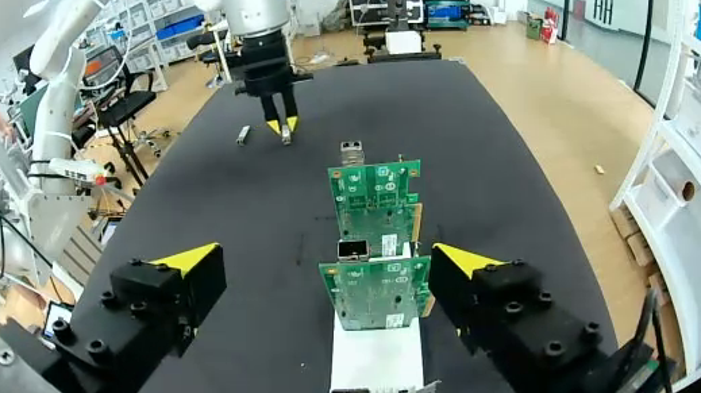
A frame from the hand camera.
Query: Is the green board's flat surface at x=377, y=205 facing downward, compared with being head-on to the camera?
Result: yes
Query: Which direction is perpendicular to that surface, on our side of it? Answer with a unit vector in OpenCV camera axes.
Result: x=0.02, y=0.74, z=-0.68
